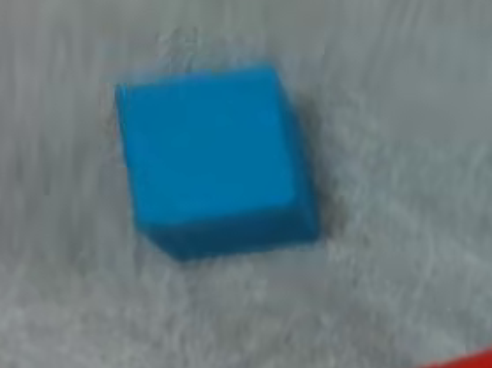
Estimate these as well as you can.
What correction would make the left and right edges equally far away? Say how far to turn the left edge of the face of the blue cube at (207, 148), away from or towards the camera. Turn it 10 deg towards the camera
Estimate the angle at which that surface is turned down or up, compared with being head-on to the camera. 15 deg up
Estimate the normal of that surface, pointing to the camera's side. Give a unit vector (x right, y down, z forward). [-0.14, -0.23, -0.96]
